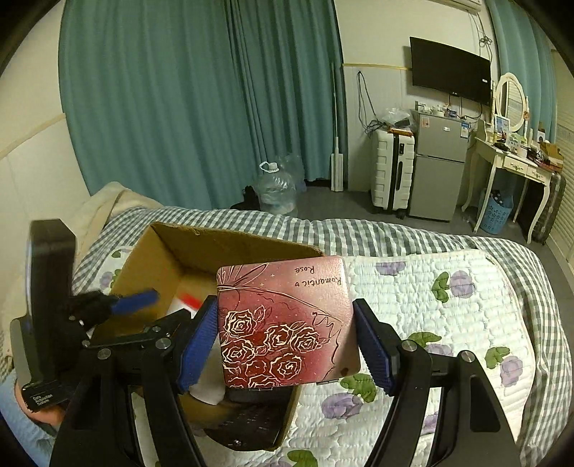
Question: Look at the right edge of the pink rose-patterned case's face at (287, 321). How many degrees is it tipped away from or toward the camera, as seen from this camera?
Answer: Toward the camera by 2 degrees

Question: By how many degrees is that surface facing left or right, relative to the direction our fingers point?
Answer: Left by 3 degrees

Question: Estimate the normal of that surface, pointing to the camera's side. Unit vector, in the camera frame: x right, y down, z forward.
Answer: x=-0.03, y=-0.42, z=-0.91

